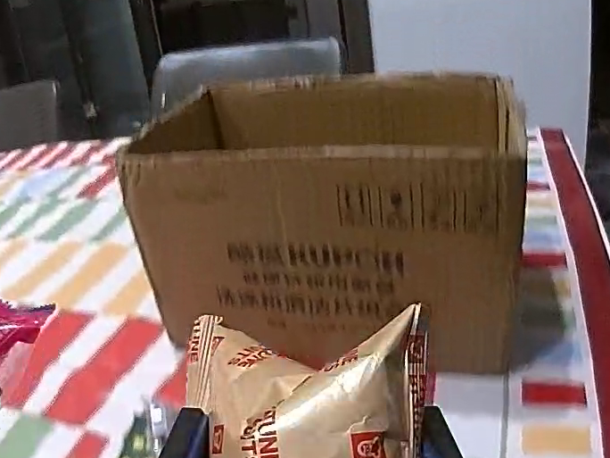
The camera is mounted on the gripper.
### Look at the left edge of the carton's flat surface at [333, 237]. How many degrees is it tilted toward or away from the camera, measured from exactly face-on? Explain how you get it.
Normal (right, down, forward): (-0.27, 0.53, -0.80)
Result: 16 degrees away

